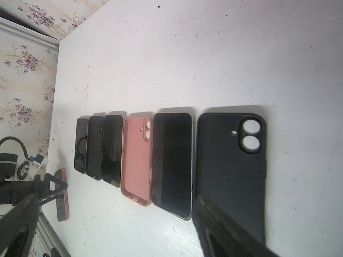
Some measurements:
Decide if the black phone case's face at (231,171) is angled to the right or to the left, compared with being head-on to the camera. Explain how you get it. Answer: Normal (right, down, forward): (-0.52, -0.05, -0.85)
Result: to the left
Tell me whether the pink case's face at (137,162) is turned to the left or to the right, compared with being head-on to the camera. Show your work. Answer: Normal (right, down, forward): (-0.49, -0.05, -0.87)
Result: to the left
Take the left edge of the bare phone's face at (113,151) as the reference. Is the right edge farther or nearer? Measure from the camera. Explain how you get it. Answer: Normal (right, down, forward): (-0.52, -0.02, -0.85)
Result: nearer
